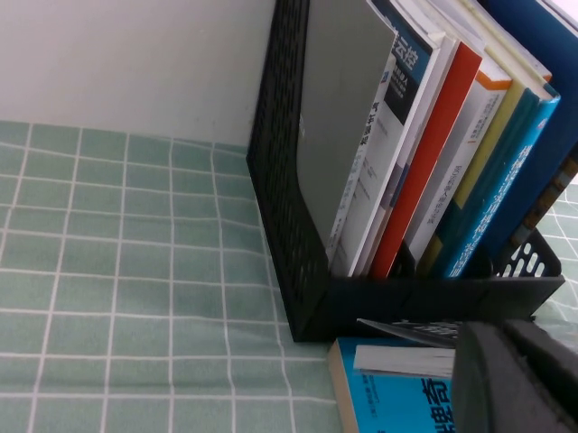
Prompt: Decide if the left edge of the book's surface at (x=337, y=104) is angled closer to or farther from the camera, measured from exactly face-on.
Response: Farther

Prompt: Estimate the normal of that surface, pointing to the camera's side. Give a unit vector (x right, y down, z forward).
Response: (-0.95, 0.09, -0.30)

